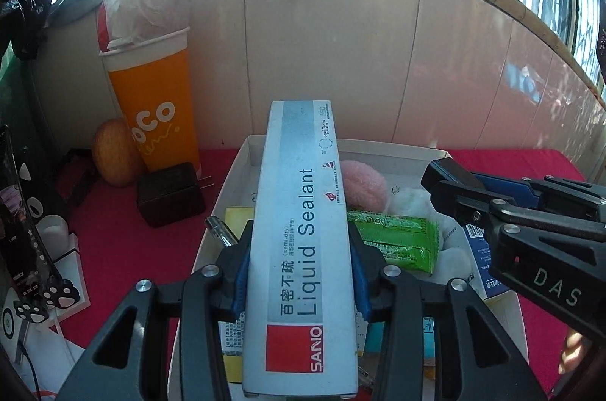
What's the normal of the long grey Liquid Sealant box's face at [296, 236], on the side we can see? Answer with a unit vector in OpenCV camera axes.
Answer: (-0.01, -0.54, -0.84)
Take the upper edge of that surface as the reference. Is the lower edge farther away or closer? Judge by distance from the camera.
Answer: closer
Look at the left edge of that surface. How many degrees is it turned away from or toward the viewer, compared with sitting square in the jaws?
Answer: away by 2°
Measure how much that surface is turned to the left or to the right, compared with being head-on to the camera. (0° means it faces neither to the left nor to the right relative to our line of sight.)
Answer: left by 2°
